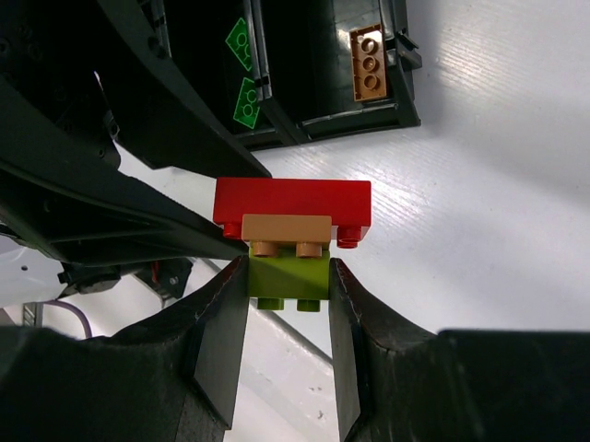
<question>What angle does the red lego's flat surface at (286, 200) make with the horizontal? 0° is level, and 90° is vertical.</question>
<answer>35°</answer>
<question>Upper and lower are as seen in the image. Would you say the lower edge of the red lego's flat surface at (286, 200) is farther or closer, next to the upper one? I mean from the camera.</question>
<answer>closer</answer>
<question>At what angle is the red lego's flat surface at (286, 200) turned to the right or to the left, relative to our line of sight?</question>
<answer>6° to the left</answer>
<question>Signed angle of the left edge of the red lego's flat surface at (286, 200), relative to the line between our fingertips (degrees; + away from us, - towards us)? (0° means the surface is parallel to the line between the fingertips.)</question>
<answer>3</answer>
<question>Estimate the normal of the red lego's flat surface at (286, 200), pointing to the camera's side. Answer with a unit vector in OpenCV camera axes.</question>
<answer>(-0.08, -0.15, -0.99)</answer>
